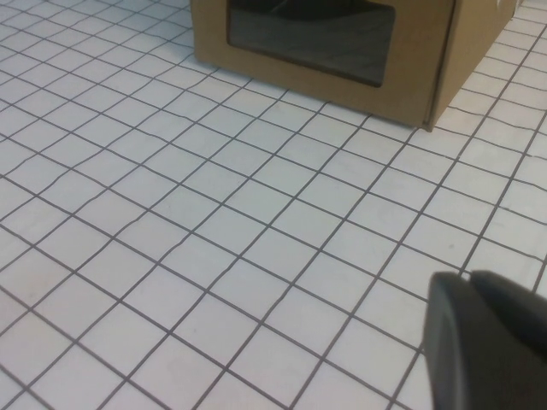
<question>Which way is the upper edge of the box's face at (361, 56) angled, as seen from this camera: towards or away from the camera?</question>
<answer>Towards.</answer>
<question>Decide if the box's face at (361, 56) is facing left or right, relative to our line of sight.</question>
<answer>Left.</answer>
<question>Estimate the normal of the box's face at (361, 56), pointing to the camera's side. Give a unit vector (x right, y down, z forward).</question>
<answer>[-0.55, 0.55, -0.63]</answer>
